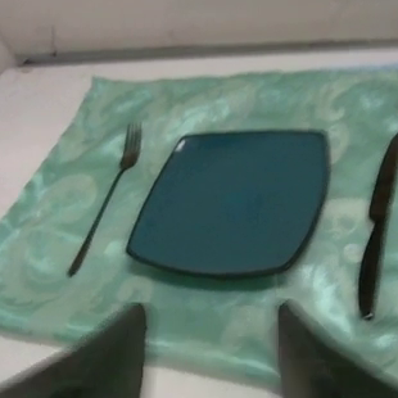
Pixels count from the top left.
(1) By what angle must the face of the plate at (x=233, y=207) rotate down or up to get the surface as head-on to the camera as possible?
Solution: turn it 42° down
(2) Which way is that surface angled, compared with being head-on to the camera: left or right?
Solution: left
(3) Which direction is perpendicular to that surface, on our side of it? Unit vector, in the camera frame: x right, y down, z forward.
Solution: x=-0.35, y=-0.65, z=-0.68
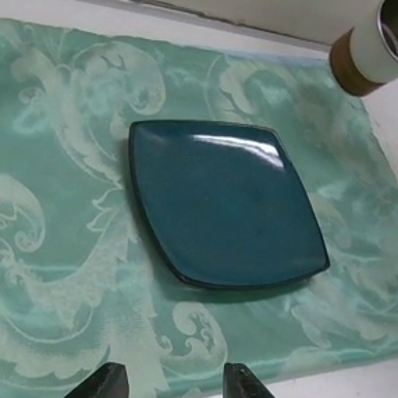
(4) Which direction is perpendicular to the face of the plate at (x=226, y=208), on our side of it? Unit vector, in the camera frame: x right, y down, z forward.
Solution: x=0.40, y=-0.55, z=-0.74
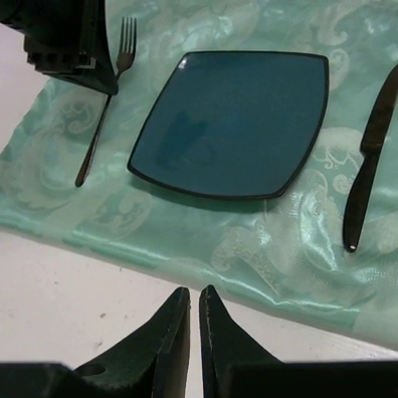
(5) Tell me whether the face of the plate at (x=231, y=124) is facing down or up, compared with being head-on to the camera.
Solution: up
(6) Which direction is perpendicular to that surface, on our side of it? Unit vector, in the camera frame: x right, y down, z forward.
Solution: x=-0.31, y=-0.50, z=-0.81
